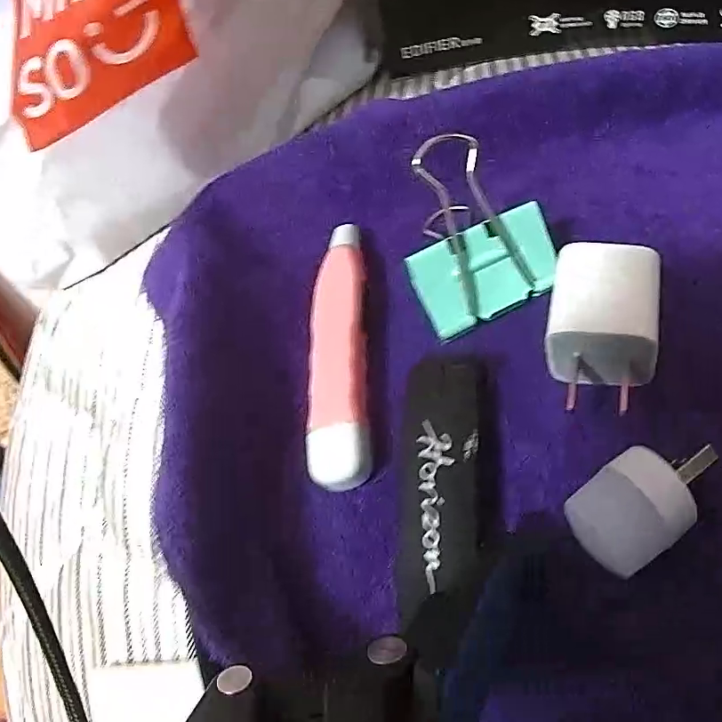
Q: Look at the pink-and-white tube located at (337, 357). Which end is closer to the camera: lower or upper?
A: Lower.
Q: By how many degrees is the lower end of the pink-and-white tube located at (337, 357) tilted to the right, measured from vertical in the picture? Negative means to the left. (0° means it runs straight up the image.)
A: -1
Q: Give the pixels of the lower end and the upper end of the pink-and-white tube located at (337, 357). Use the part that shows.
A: (341, 491) and (344, 224)
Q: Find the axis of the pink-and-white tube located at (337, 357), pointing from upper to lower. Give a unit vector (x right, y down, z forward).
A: x=0.02, y=0.85, z=-0.53
